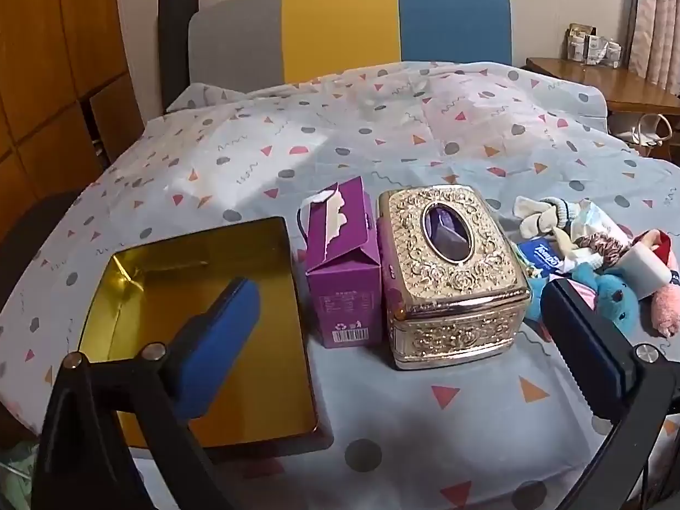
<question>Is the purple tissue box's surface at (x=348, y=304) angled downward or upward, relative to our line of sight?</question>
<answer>down</answer>
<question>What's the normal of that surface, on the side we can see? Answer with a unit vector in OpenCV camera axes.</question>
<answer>x=0.05, y=0.68, z=-0.73</answer>
